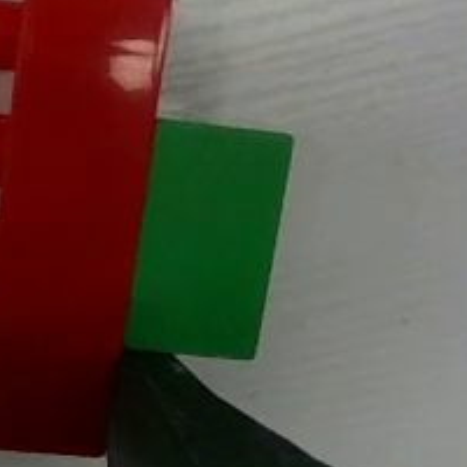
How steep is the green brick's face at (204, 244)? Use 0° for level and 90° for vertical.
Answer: 3°.
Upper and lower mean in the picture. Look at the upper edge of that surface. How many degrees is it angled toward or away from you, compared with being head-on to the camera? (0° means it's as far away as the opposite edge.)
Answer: Toward by 11°.
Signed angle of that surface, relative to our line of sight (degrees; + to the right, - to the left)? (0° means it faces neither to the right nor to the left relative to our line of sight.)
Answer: 16
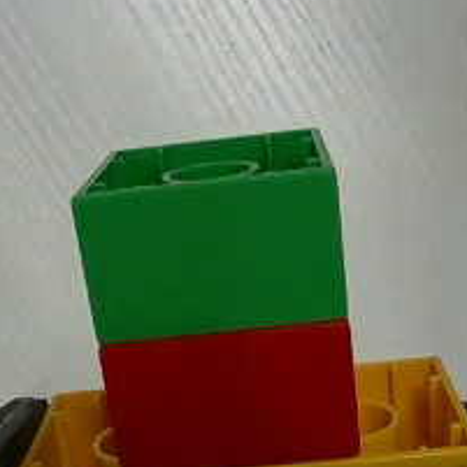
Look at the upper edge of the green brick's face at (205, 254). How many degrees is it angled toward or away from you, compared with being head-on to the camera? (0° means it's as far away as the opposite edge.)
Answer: Toward by 20°.
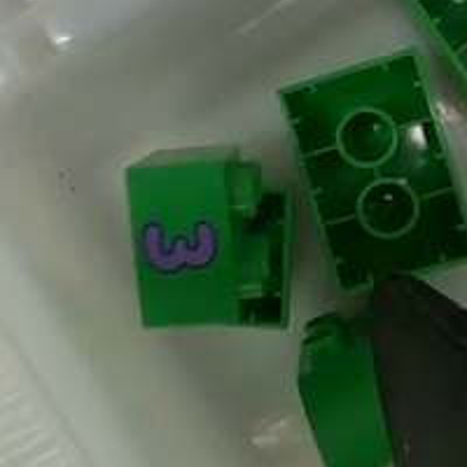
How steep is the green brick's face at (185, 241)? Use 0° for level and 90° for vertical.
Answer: 5°.
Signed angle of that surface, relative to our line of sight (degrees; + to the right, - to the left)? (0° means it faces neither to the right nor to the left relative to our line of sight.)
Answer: -13
